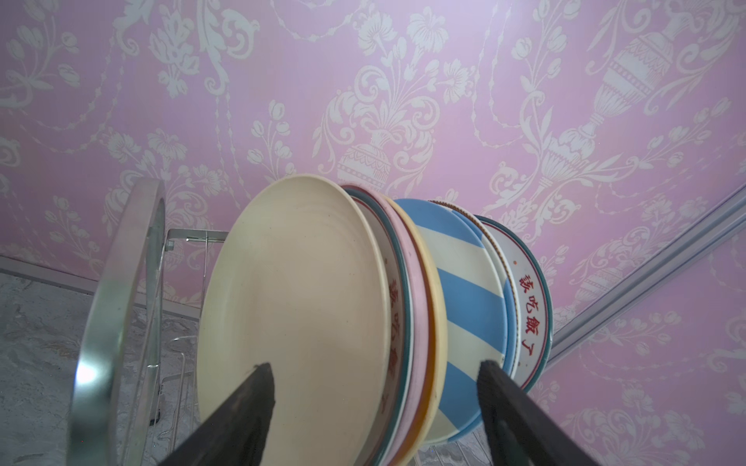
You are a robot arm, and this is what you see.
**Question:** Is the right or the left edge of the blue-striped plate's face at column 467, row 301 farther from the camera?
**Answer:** left

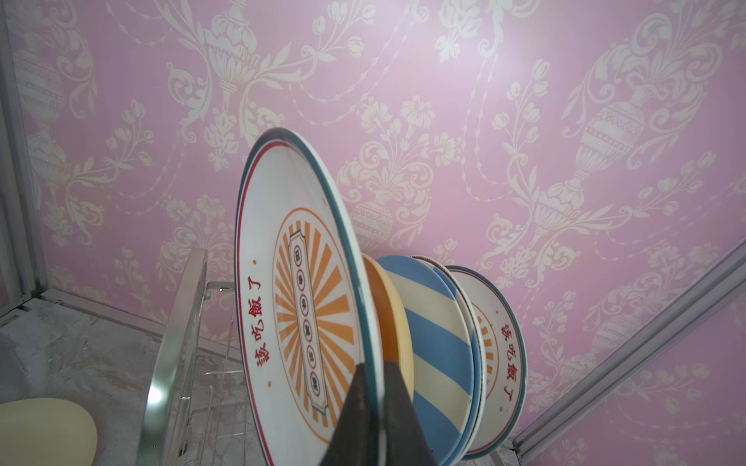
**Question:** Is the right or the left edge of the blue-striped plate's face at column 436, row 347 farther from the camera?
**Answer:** left

